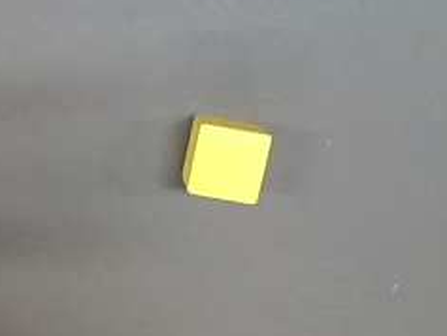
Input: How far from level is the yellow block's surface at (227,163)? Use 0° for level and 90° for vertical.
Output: 3 deg.
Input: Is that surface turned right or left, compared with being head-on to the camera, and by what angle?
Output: 7 deg right.
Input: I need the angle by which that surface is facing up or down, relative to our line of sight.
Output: 10 deg down.
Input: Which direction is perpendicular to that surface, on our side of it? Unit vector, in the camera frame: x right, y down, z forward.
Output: x=0.11, y=0.18, z=-0.98
